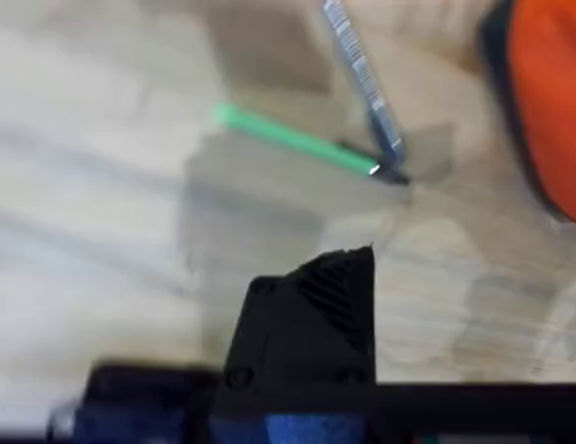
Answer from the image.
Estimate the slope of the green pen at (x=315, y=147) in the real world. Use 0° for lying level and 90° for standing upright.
3 degrees.
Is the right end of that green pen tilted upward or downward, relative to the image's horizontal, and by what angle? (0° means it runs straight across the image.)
Downward by 20 degrees.
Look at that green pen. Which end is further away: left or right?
The right end.
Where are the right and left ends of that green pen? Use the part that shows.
(x=408, y=182) and (x=215, y=110)
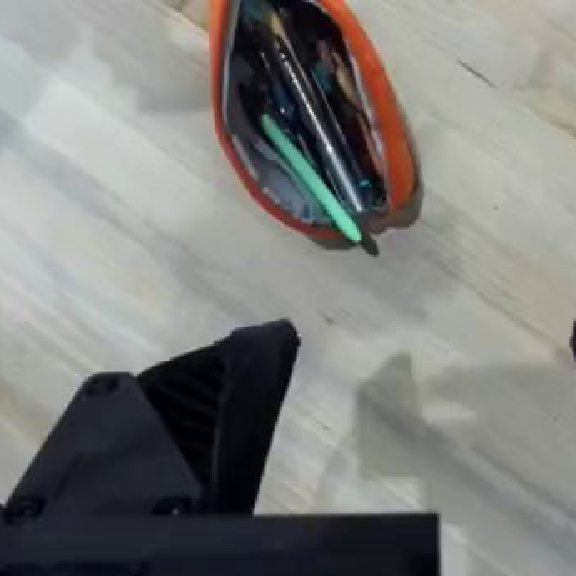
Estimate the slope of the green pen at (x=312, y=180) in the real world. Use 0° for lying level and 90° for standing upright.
11 degrees.
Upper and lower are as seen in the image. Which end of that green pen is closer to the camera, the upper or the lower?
The lower end.
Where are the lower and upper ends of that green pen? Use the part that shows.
(x=359, y=241) and (x=262, y=116)
